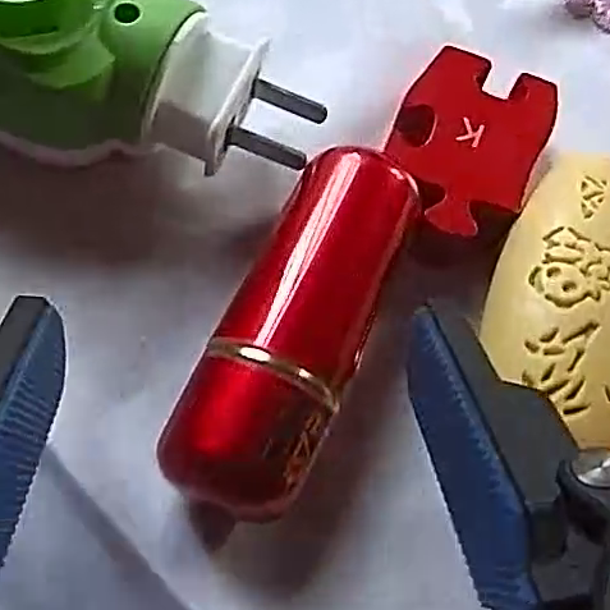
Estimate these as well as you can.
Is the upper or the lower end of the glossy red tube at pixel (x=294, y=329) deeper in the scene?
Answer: The upper end
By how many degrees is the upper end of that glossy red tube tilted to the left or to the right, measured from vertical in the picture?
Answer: To the right by 24°
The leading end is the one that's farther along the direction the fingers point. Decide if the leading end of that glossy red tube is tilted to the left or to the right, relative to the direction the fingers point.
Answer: To the right
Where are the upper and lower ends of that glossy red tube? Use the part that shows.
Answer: (x=372, y=149) and (x=211, y=505)
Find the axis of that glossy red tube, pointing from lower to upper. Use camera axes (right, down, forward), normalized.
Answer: x=0.37, y=-0.85, z=0.37
